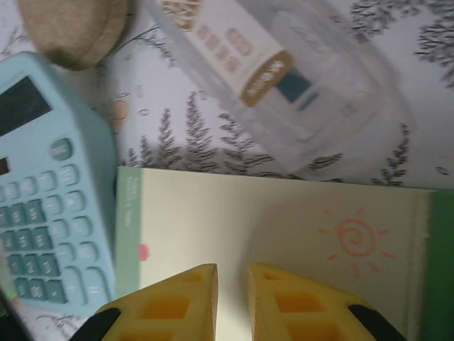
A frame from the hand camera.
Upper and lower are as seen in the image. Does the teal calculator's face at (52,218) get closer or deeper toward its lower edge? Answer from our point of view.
Deeper
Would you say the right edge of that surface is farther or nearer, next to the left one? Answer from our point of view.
Nearer
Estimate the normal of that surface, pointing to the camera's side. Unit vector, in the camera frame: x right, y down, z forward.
(-0.46, 0.15, -0.87)
